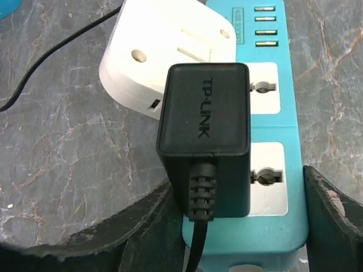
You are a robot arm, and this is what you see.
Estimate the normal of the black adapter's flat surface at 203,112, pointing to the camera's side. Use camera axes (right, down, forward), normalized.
x=-0.18, y=-0.43, z=-0.88
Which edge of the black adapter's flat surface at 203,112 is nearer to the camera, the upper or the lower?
Lower.
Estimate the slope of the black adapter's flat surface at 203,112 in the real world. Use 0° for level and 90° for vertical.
13°.
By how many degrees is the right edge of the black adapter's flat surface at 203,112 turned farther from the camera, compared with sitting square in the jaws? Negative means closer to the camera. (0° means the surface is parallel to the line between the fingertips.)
0
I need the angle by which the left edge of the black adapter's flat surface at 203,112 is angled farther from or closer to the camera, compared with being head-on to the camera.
8° farther.
